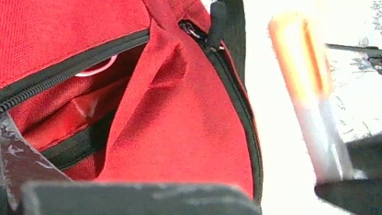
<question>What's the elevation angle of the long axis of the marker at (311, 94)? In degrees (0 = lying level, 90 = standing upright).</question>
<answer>10°</answer>
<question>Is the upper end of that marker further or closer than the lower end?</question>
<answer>closer</answer>
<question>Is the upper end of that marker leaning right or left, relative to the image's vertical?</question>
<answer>left</answer>
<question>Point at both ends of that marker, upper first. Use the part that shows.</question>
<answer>(289, 12) and (334, 182)</answer>
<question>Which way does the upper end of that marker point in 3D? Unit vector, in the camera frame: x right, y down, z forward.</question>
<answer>[-0.25, -0.85, -0.47]</answer>
